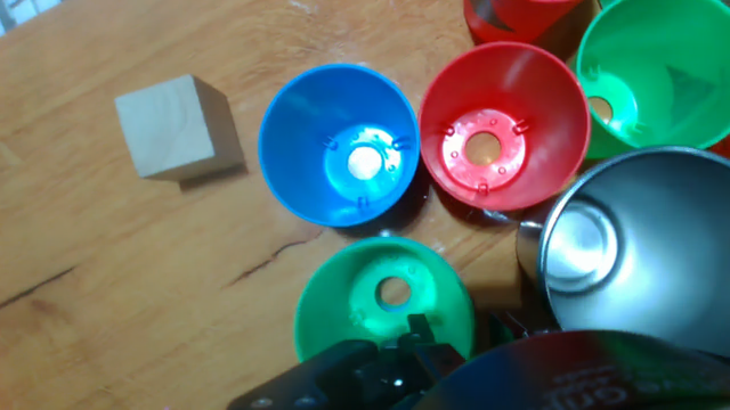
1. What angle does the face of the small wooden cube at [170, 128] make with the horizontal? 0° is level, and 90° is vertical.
2 degrees
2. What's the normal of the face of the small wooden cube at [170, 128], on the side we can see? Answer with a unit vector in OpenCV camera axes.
x=-0.04, y=-0.01, z=-1.00
